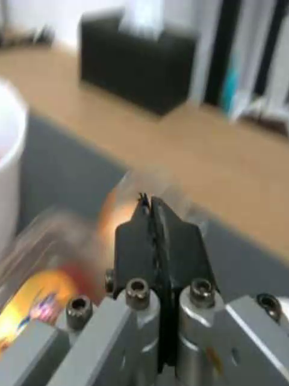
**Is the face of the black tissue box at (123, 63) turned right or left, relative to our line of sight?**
left

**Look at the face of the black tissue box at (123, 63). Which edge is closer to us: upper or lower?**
upper

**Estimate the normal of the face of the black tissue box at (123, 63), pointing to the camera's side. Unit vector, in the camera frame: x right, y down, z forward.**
x=-0.48, y=0.45, z=-0.75

